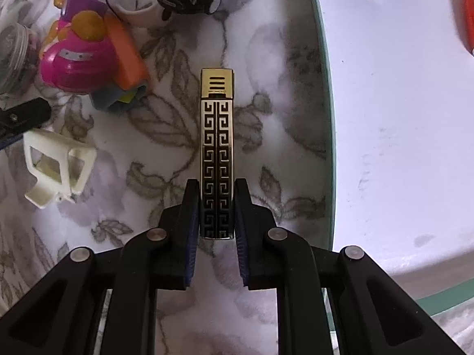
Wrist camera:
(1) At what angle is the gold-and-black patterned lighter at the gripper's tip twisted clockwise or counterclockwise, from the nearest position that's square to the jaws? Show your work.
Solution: Ends: upper (215, 68); lower (216, 239)
Axis, lower to upper (right, down, forward): (-0.01, -0.99, -0.11)
Fingers: (-0.09, -0.46, 0.88)
Result: 1° counterclockwise
